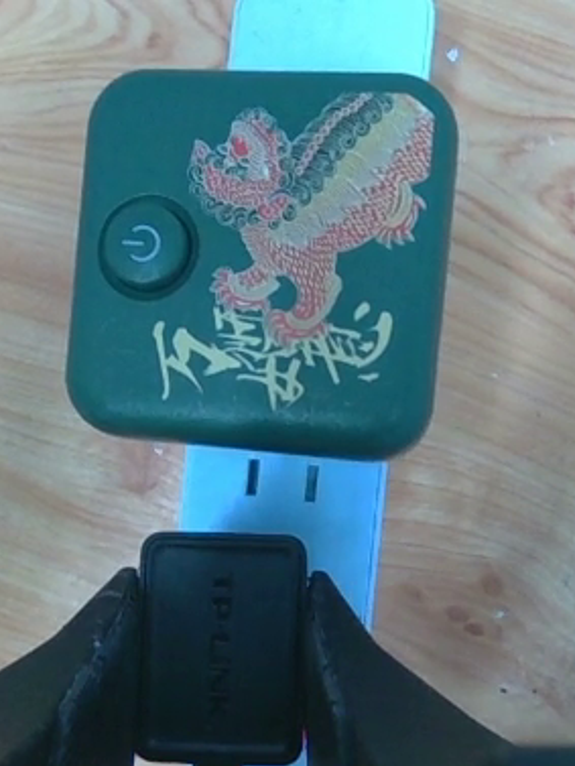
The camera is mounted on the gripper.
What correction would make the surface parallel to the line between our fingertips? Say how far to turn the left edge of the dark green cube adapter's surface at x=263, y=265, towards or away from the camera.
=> Turn it 9 degrees towards the camera.
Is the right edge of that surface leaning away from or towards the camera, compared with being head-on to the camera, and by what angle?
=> 9 degrees towards.
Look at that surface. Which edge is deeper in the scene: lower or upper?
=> Upper.
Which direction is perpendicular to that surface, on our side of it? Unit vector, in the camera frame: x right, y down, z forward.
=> (-0.13, -0.07, -0.99)
